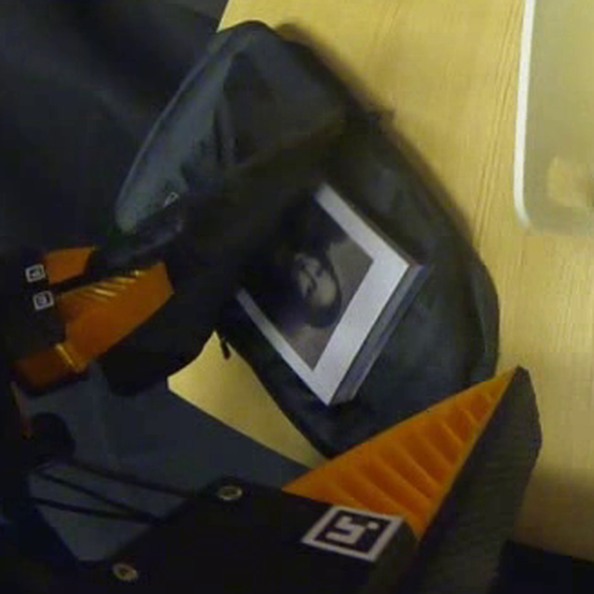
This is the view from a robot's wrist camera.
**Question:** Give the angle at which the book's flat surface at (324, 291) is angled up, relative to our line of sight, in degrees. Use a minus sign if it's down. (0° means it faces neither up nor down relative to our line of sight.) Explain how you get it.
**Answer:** Normal (right, down, forward): (-0.76, 0.08, -0.65)
Result: -6

